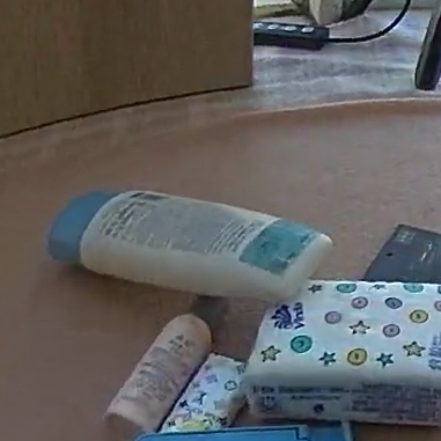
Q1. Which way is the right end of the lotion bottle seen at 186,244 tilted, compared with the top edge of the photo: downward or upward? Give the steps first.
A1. Ends: right 326,271; left 48,223
Result: Down

